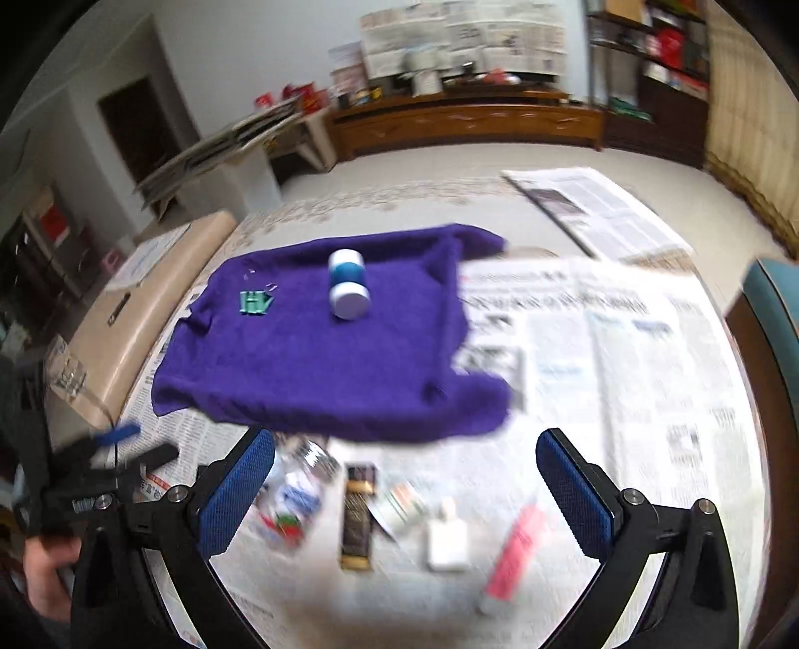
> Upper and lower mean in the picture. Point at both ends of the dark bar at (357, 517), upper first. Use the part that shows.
(360, 463) and (355, 571)
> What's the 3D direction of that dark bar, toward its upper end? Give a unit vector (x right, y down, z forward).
[0.02, -0.77, 0.64]
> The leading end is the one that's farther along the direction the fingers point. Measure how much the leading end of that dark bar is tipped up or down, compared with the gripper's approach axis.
Up by 38 degrees
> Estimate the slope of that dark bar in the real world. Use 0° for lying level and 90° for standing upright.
0 degrees
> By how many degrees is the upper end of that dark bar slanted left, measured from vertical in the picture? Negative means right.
-3
